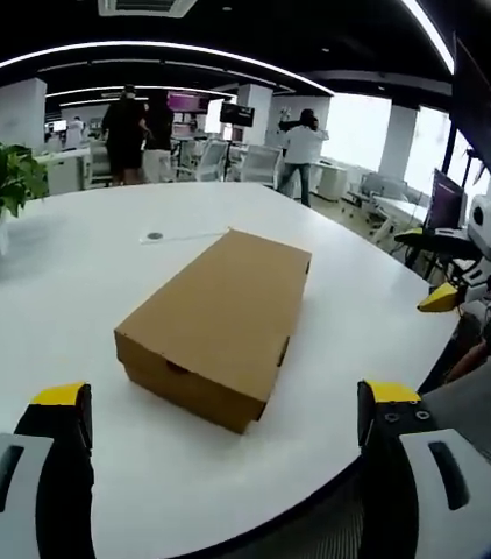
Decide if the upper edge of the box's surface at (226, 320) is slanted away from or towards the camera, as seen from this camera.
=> Away.
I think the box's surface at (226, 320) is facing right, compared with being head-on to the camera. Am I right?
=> Yes.
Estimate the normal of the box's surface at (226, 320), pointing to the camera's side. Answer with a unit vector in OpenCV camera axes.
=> (0.16, -0.82, -0.55)
